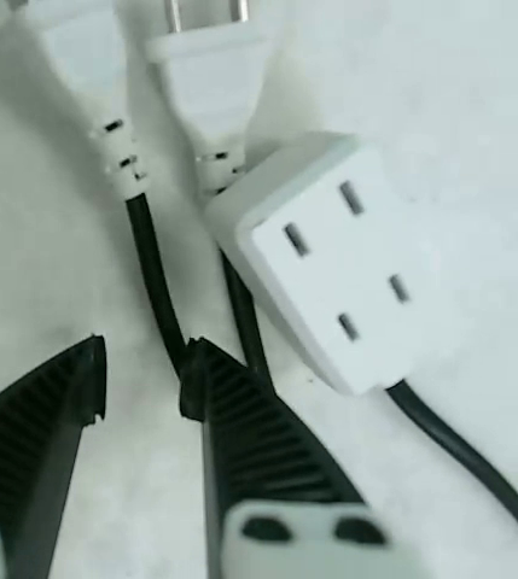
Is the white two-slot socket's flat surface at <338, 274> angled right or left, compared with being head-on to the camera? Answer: Right.
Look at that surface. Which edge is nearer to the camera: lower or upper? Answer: The upper edge.
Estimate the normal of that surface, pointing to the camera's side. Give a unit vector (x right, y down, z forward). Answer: (0.38, 0.28, -0.88)
